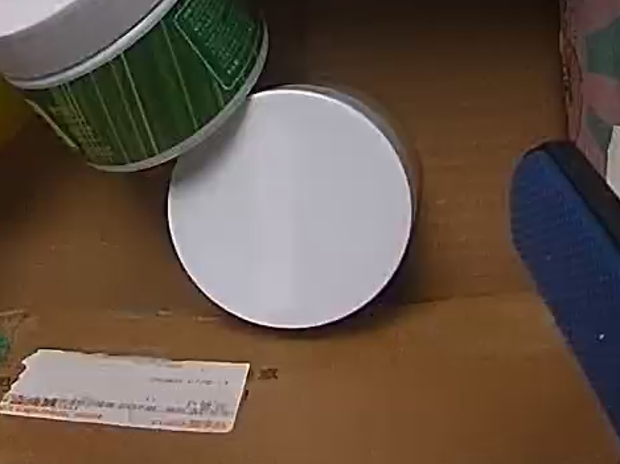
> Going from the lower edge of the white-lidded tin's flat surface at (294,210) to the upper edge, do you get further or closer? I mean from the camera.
Closer.
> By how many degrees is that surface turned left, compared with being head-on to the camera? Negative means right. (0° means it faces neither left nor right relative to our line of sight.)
11
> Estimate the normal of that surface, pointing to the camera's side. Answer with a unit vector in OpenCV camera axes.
(-0.17, 0.24, -0.96)
